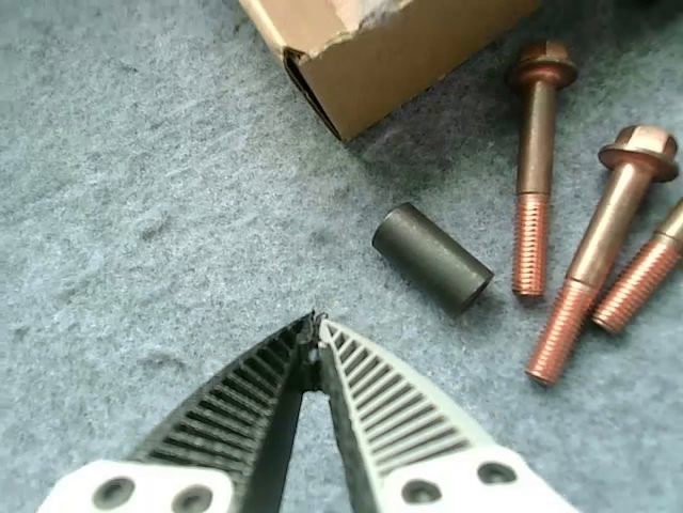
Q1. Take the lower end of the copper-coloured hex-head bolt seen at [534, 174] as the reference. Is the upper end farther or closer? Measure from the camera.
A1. Farther.

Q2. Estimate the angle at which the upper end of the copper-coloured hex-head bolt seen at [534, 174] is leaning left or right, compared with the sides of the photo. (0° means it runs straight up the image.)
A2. Right by 3 deg.

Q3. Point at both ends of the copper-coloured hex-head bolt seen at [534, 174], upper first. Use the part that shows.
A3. [542, 41] and [527, 295]

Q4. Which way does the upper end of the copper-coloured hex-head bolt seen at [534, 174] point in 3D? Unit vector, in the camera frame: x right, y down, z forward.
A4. x=0.10, y=-0.99, z=0.11

